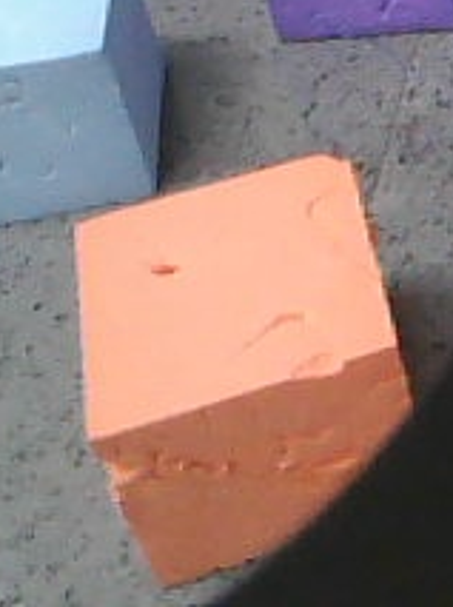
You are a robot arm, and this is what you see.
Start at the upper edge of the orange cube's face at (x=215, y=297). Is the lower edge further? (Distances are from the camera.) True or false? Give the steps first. Normal (right, down, forward): (-0.20, -0.62, -0.76)
Result: false
